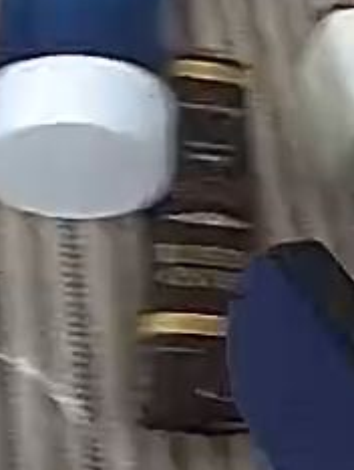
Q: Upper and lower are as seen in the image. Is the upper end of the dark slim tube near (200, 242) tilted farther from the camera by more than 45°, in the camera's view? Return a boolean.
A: False
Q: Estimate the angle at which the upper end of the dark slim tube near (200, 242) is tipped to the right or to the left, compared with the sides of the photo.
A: To the right by 8°
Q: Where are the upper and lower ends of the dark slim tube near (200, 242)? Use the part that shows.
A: (223, 49) and (169, 433)
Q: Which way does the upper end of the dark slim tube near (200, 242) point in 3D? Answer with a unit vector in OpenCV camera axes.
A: [0.12, -0.87, 0.48]
